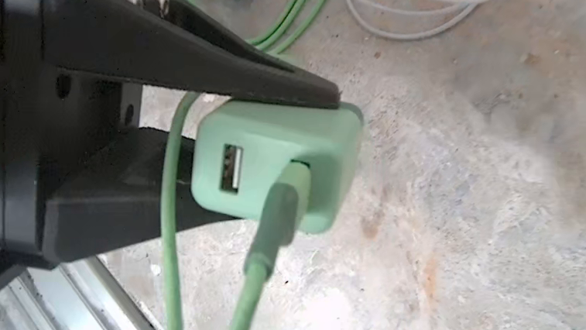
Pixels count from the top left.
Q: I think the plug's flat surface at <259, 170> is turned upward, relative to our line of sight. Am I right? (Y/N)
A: N
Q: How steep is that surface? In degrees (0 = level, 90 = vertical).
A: 16 deg
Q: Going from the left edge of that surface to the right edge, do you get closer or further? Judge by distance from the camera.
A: closer
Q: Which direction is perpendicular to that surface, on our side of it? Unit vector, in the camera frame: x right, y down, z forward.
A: [-0.32, 0.14, -0.94]
